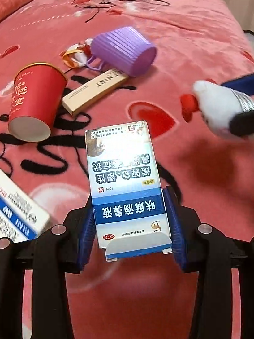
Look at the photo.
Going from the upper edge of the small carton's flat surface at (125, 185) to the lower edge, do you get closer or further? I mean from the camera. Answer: Closer.
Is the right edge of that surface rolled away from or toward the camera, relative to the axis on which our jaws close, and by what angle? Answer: 1° toward.
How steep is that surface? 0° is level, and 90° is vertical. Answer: 10°.
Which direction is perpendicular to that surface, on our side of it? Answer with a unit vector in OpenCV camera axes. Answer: (-0.01, -0.26, -0.97)
